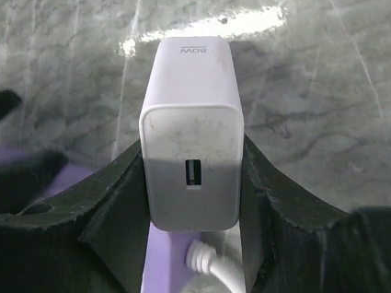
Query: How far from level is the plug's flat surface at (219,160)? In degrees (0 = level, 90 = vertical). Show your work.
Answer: Normal (right, down, forward): (-0.04, 0.58, -0.81)
Up: (-0.44, 0.24, -0.87)
Result: 31 degrees.
